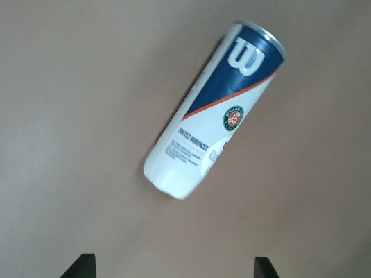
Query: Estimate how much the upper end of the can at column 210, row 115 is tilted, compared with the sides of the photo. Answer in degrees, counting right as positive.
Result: 34
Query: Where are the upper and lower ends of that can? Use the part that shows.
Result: column 267, row 30 and column 160, row 190
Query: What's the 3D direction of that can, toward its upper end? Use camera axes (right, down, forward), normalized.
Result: (0.55, -0.83, -0.09)
